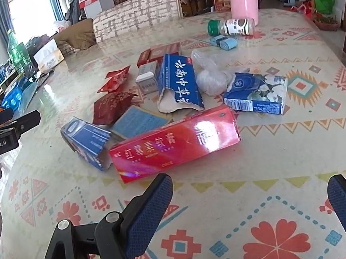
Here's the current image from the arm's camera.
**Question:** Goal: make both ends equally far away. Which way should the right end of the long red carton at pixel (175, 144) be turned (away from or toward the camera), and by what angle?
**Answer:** Turn it 10 deg away from the camera

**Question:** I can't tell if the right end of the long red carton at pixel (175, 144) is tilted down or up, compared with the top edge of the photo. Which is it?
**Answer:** Up

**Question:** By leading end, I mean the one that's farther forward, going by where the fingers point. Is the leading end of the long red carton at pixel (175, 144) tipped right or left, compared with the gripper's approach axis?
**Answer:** Right

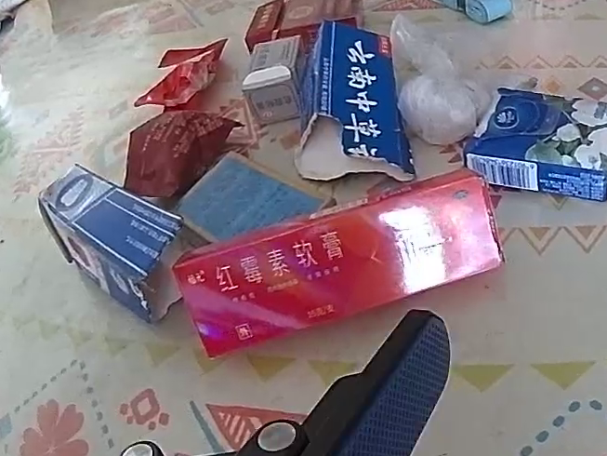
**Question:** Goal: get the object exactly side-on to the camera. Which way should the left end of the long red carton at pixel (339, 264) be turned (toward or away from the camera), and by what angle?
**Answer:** Turn it 7 deg toward the camera

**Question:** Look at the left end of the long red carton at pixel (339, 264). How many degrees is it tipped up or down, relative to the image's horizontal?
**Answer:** 17 deg down

